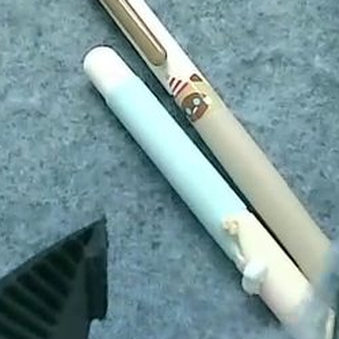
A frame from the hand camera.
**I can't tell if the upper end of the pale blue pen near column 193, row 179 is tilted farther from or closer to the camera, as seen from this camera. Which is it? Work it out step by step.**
Ends: upper column 90, row 51; lower column 304, row 315
Axis, lower to upper (right, down, forward): (-0.61, -0.76, 0.23)
Result: Farther

